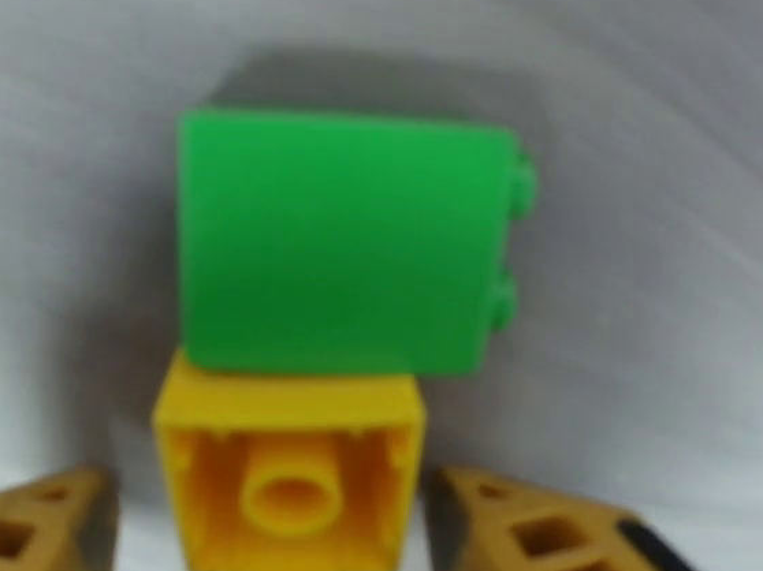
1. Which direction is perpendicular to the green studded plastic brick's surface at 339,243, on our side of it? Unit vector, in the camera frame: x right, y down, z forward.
x=0.13, y=0.37, z=-0.92
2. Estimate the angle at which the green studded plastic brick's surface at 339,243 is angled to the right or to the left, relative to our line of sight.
right by 4°
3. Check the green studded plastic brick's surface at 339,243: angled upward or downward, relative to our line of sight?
down
